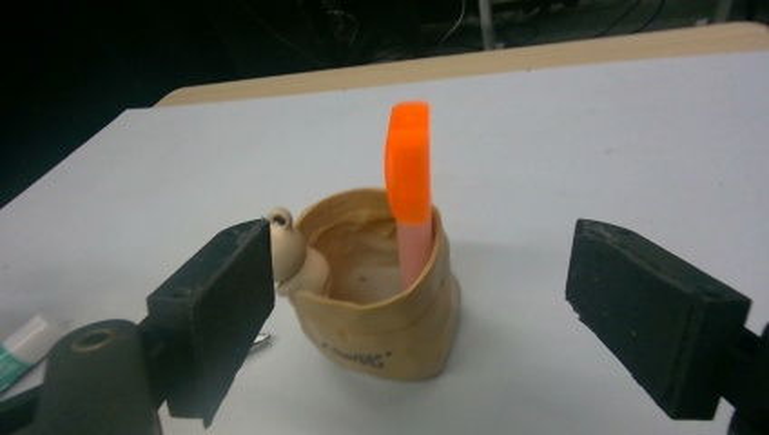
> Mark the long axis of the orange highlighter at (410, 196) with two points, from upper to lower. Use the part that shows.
(403, 102) and (417, 288)
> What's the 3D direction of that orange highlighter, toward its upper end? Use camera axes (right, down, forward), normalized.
x=-0.10, y=-0.80, z=-0.59
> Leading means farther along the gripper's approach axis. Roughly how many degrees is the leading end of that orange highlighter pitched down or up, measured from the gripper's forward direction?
down by 71°
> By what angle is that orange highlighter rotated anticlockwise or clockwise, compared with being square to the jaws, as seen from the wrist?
anticlockwise by 7°
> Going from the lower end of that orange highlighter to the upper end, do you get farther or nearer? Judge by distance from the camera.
nearer
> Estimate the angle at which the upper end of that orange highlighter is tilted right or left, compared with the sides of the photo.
left by 4°
